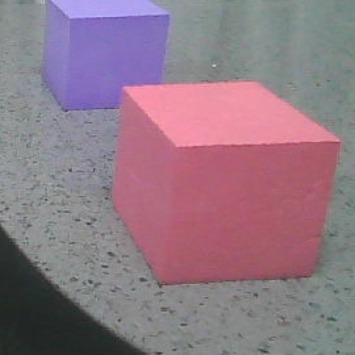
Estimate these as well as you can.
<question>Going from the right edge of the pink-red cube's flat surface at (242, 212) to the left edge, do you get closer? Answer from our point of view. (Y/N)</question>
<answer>Y</answer>
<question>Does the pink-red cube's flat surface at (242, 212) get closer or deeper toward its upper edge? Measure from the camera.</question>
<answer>Closer.</answer>
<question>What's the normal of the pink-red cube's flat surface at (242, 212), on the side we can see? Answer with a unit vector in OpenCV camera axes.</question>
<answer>(0.34, 0.48, -0.81)</answer>
